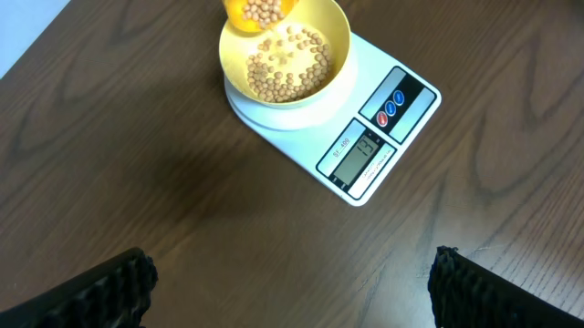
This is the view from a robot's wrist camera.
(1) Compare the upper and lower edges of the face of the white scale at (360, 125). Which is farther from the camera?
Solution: Upper
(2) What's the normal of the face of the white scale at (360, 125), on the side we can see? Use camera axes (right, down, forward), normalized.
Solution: x=-0.05, y=-0.15, z=-0.99
